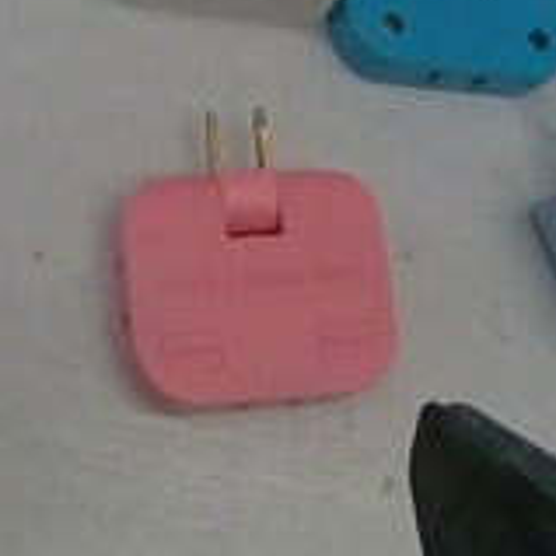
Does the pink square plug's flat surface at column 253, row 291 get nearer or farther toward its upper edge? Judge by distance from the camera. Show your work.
Normal (right, down, forward): (0.27, -0.23, -0.93)
Result: farther
